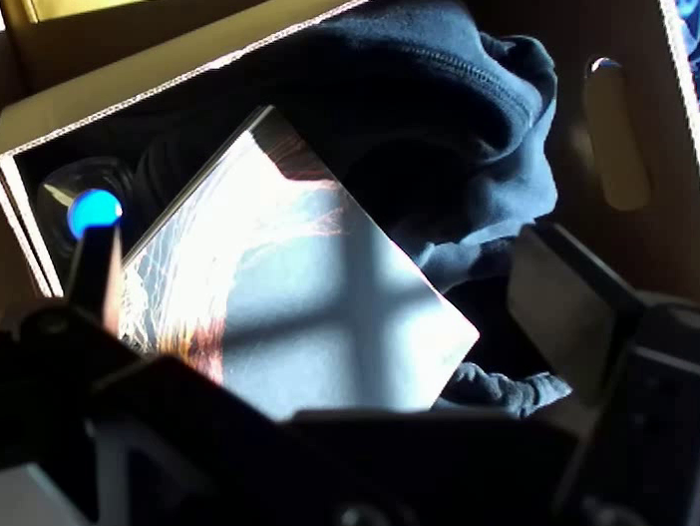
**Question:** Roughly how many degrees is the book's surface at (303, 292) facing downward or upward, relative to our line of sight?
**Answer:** Downward by 13 degrees.

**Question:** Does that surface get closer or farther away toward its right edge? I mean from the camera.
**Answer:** Farther away.

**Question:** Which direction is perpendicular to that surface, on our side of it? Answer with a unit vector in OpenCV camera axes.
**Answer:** [0.55, 0.16, -0.82]

